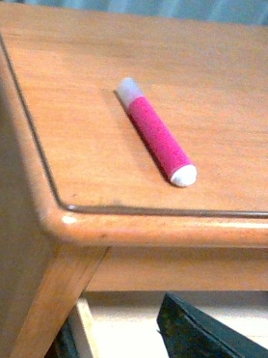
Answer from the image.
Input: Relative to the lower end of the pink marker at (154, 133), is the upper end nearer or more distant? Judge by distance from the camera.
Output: More distant.
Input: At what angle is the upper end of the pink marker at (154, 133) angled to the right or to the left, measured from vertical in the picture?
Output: 34 degrees to the left.
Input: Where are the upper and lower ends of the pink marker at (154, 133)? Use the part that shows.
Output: (120, 81) and (189, 185)
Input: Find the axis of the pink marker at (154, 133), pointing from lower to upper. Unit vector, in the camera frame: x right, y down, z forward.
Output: [-0.28, -0.59, 0.76]
